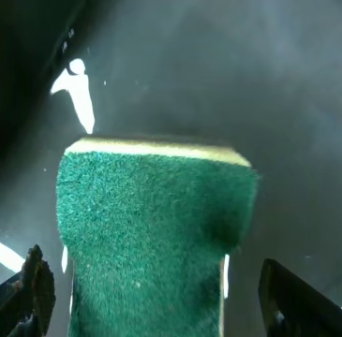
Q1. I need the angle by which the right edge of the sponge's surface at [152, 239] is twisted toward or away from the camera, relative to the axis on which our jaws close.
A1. Toward the camera by 2°.

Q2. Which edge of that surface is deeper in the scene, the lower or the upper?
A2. The lower edge.

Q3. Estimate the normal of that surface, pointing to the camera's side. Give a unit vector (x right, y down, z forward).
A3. (0.02, 0.19, -0.98)

